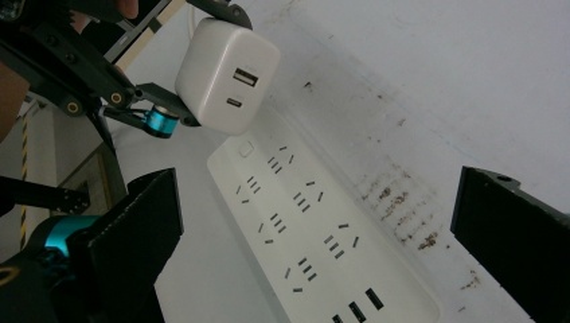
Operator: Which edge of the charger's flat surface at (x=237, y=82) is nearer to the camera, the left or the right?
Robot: left
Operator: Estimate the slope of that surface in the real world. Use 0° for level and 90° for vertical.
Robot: 69 degrees
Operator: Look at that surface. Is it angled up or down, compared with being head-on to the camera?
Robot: down
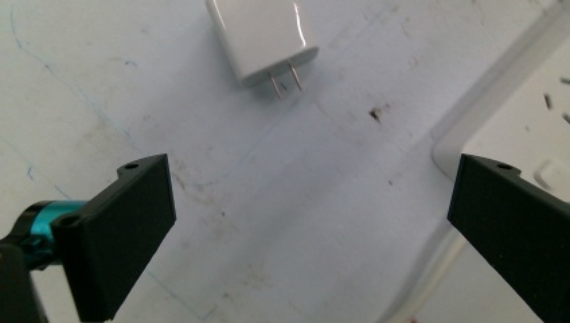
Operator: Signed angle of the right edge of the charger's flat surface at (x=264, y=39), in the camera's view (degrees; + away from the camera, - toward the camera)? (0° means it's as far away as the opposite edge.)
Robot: -4
